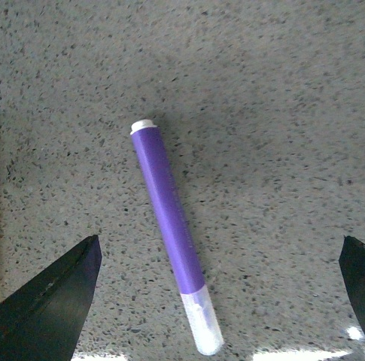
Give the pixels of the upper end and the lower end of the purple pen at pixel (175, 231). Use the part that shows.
(141, 120) and (212, 354)
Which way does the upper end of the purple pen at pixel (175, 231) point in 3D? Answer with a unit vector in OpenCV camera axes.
(-0.29, -0.96, 0.02)
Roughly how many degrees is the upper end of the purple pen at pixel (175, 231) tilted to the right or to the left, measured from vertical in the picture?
to the left by 17 degrees
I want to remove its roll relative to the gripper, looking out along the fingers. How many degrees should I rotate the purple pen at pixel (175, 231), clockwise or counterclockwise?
turn it clockwise by 21 degrees
